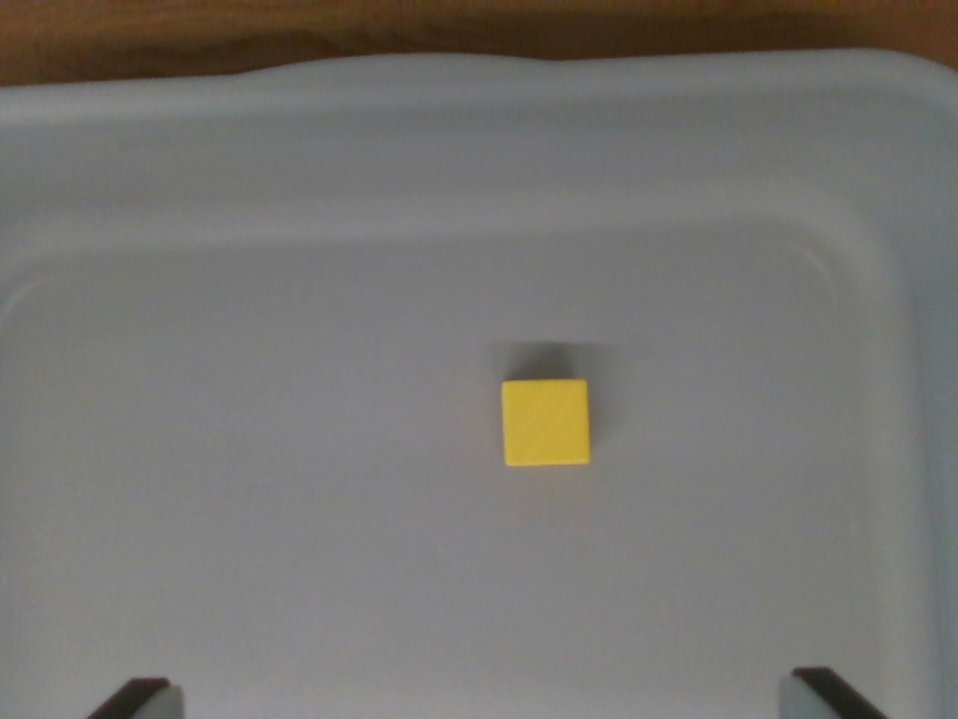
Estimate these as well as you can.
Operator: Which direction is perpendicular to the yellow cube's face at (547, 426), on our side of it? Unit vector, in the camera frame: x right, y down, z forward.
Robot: x=0.01, y=-0.13, z=-0.99
